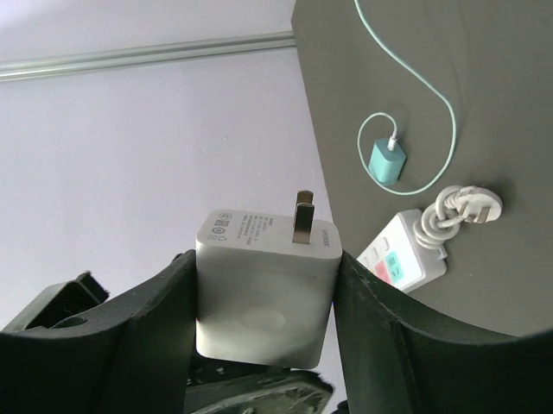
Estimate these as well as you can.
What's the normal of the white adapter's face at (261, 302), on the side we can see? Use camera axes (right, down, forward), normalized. [-0.07, 0.39, -0.92]
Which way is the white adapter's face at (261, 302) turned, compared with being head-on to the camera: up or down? Down.
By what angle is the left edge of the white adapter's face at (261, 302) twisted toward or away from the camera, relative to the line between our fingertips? 5° away from the camera.
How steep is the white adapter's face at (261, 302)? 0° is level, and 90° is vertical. 74°.
